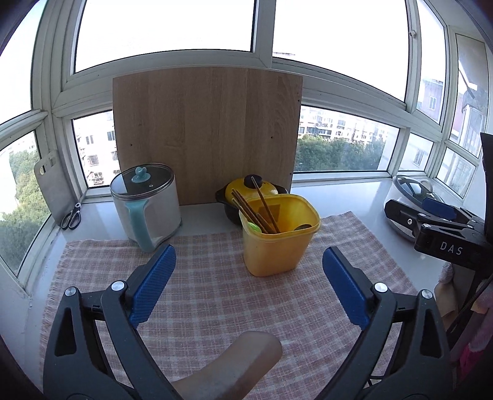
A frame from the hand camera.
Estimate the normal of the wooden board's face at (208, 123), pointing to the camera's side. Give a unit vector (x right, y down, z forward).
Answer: x=0.25, y=0.48, z=-0.84
